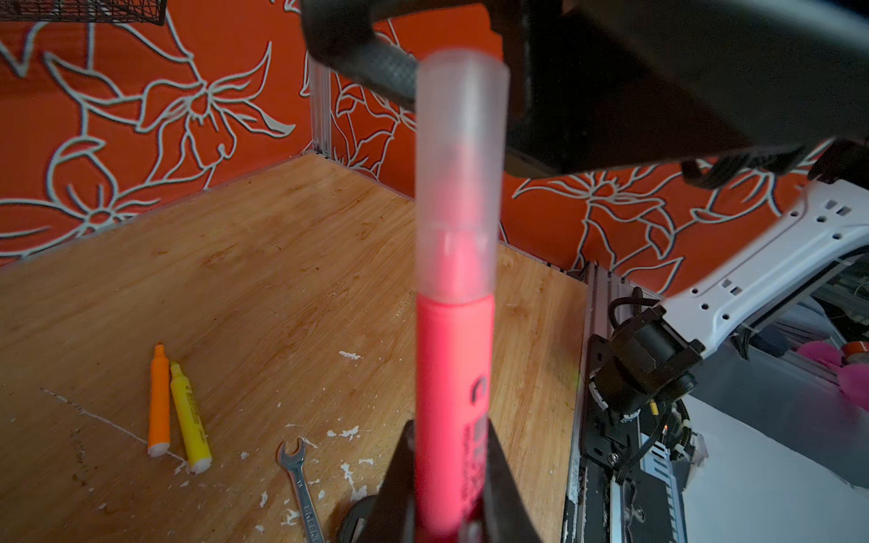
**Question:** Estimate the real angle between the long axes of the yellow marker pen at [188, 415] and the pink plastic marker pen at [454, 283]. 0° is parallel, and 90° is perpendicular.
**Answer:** 60°

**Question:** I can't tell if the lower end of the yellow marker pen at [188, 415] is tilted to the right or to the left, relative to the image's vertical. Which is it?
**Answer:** to the right

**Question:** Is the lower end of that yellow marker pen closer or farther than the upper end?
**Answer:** closer

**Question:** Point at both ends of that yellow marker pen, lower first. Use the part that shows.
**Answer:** [203, 471] and [173, 361]

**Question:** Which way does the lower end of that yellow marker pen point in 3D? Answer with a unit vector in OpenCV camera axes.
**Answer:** x=0.63, y=0.61, z=-0.48

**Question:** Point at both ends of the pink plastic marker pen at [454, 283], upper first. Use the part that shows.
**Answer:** [453, 50] and [456, 539]

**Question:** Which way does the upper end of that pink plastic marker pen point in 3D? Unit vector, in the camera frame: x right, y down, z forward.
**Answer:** x=-0.02, y=-0.98, z=-0.22

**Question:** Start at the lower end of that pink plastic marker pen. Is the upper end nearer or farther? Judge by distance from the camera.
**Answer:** nearer

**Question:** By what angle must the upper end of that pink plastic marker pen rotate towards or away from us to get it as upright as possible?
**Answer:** turn it towards us by 26°

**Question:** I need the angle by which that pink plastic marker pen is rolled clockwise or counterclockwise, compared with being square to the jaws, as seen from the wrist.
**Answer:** counterclockwise by 1°

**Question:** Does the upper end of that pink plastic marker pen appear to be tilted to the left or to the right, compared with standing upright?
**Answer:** to the left

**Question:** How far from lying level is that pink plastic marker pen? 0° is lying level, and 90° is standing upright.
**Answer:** 58°

